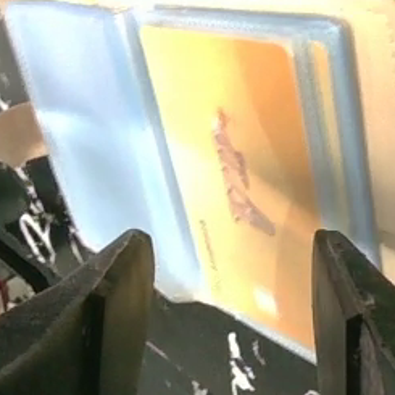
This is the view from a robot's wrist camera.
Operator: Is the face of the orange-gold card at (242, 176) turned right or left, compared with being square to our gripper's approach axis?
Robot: Left
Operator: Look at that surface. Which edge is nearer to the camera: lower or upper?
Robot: The upper edge
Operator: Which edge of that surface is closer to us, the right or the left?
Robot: The right edge
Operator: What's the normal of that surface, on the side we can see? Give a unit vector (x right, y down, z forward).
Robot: (-0.73, 0.44, -0.53)
